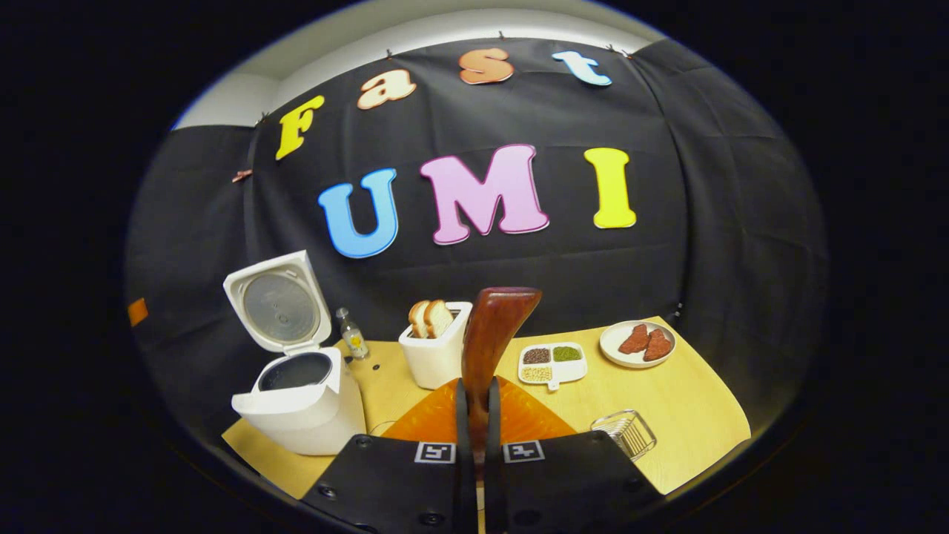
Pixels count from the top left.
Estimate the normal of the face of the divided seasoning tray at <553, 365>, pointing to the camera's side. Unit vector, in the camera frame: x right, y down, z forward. x=-0.21, y=-0.95, z=-0.21
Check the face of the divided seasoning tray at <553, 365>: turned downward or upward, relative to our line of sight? upward
